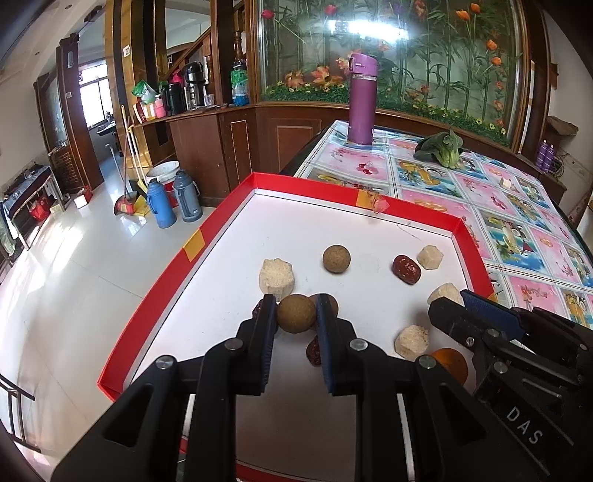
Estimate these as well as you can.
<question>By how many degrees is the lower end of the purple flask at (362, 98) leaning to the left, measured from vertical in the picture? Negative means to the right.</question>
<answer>4</answer>
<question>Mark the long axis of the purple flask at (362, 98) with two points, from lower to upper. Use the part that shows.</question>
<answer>(358, 144) and (364, 53)</answer>
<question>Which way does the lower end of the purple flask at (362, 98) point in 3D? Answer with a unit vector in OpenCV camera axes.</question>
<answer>[0.02, 0.74, 0.67]</answer>
